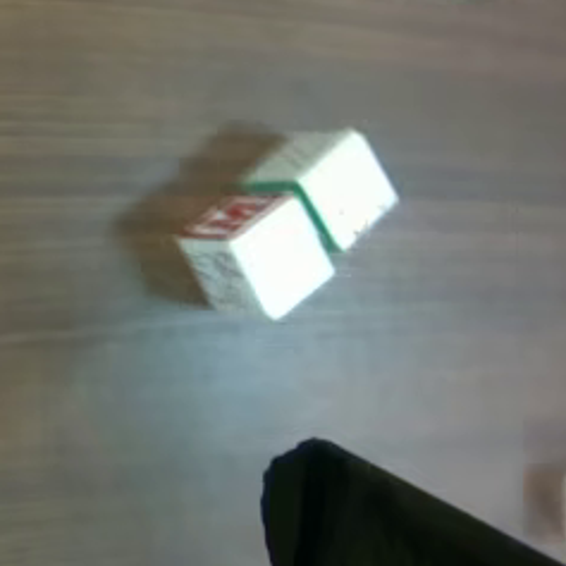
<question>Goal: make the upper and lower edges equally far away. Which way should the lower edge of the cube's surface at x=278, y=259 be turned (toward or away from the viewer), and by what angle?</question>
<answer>turn it 4° toward the viewer</answer>
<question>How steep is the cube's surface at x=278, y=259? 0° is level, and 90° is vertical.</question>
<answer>1°</answer>
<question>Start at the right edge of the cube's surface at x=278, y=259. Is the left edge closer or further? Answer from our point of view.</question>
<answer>closer</answer>
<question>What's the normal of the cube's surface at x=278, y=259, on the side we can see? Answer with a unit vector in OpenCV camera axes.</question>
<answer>x=0.66, y=0.08, z=-0.75</answer>
